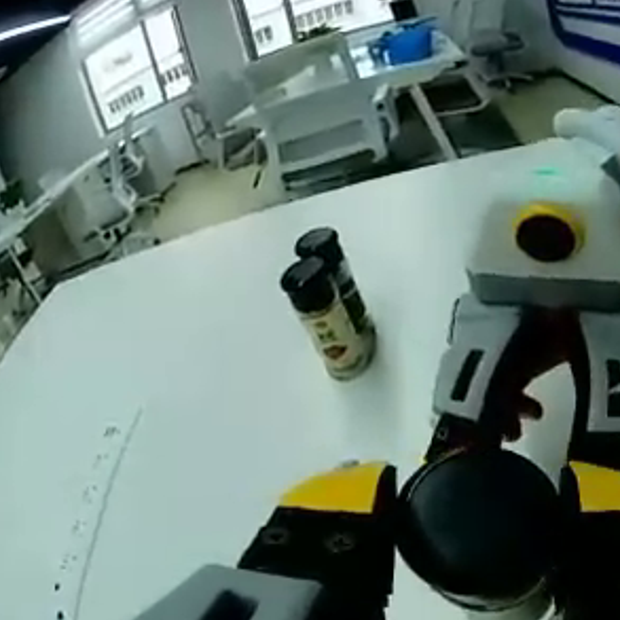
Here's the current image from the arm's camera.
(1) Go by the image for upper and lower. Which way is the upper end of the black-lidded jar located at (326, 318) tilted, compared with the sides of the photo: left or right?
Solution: left
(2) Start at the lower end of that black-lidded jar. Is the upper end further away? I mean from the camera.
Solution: no
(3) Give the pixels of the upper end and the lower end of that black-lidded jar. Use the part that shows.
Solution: (297, 261) and (357, 374)
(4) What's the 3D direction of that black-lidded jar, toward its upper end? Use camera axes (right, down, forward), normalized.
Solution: [-0.41, -0.76, -0.50]
